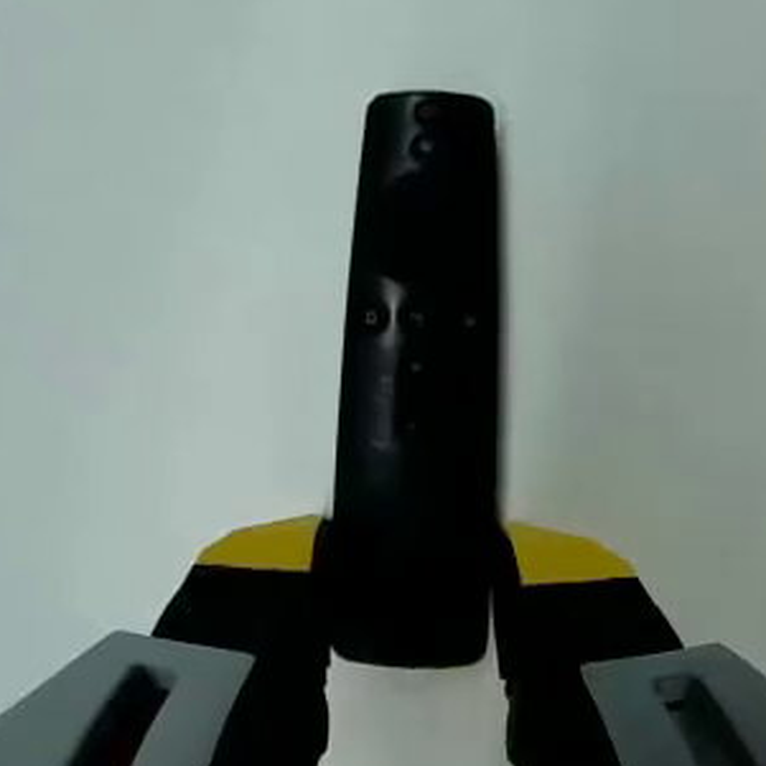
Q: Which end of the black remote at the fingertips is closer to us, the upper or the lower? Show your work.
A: Ends: upper (436, 92); lower (407, 666)
Axis, lower to upper (right, down, forward): x=0.07, y=-0.99, z=0.11
Result: The lower end.
